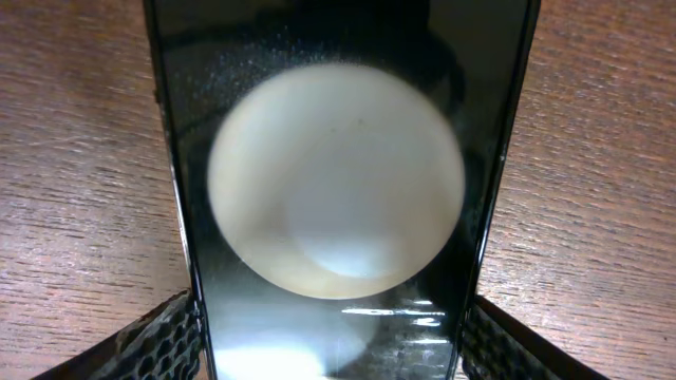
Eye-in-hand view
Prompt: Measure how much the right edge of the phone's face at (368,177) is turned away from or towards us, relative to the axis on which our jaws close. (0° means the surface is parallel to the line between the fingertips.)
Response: Away from us by 4 deg

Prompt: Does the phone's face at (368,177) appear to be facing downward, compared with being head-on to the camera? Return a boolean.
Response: True

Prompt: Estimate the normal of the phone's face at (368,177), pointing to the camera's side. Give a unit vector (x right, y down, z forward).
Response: [0.07, 0.34, -0.94]

